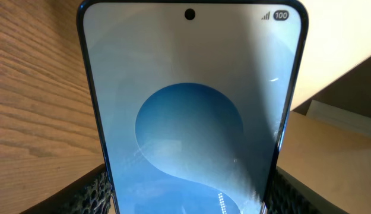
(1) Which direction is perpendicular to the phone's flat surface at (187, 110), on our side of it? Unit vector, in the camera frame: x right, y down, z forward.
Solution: x=-0.06, y=0.37, z=-0.93
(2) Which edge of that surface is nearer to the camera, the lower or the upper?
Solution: upper
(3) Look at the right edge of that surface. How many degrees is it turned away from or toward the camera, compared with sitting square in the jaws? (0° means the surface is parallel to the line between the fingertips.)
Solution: toward by 2 deg
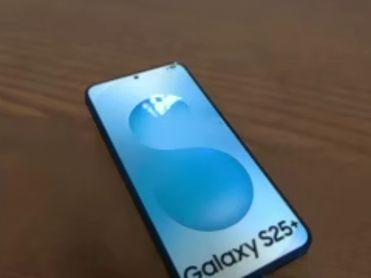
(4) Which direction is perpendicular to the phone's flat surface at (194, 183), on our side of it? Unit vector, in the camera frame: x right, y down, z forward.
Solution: x=0.09, y=-0.67, z=-0.74
